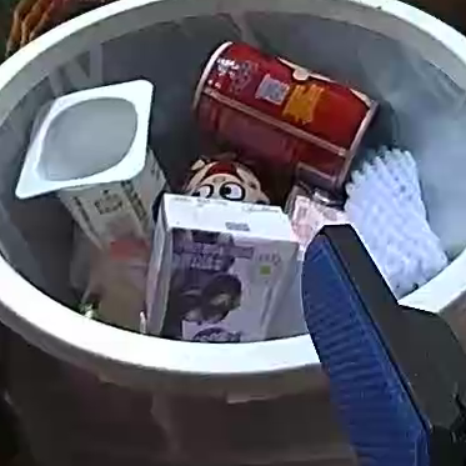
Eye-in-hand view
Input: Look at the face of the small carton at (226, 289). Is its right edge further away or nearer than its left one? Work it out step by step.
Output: Normal (right, down, forward): [0.16, 0.44, -0.88]
Result: Further away.
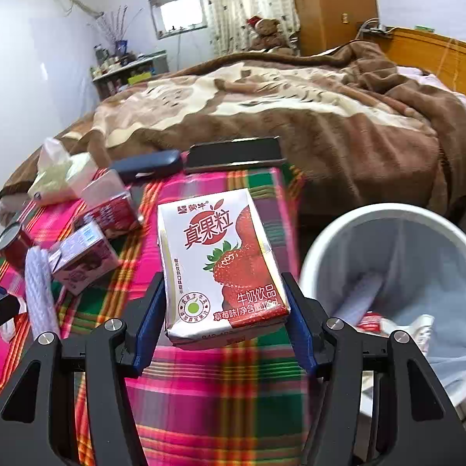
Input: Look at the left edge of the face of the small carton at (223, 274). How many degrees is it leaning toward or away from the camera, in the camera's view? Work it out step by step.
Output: Normal (right, down, forward): [-0.06, -0.53, -0.85]
Result: Away from the camera by 6°.
